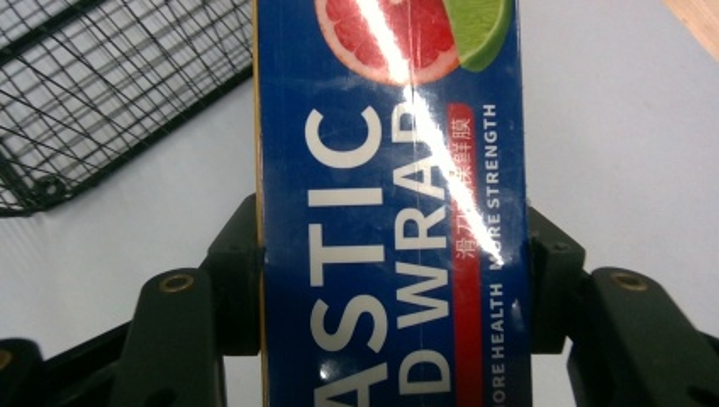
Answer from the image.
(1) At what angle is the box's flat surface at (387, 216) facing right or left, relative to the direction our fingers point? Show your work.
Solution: Normal (right, down, forward): x=0.02, y=-0.02, z=-1.00
Fingers: x=-0.01, y=-0.31, z=0.95
Result: 1° right
